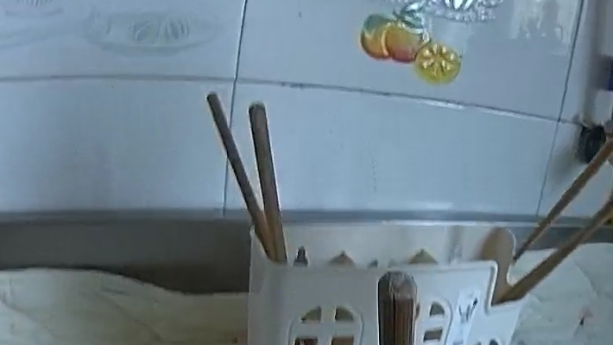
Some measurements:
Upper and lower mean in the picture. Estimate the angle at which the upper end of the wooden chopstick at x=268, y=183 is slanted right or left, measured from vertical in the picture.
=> left by 9 deg
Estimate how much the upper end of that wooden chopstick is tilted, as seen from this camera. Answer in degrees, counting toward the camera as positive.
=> 40
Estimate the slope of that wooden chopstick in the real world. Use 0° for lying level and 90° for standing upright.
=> 65 deg
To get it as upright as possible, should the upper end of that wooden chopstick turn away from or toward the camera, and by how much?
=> turn it away from the camera by 23 deg
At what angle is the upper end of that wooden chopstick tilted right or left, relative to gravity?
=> left by 12 deg
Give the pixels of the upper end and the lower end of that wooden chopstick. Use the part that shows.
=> x=255, y=102 and x=281, y=264
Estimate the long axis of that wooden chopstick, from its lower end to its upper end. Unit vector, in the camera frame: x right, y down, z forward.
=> (-0.08, -0.78, -0.61)
